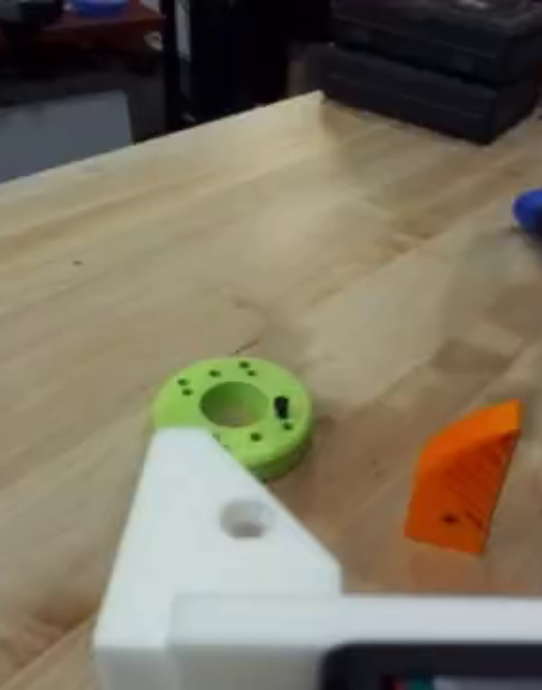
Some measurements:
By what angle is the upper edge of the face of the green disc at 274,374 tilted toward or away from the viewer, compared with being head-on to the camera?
50 deg away from the viewer
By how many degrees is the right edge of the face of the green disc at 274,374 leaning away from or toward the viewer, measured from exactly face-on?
2 deg away from the viewer
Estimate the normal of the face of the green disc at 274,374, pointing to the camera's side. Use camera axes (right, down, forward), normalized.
[0.02, -0.79, -0.61]
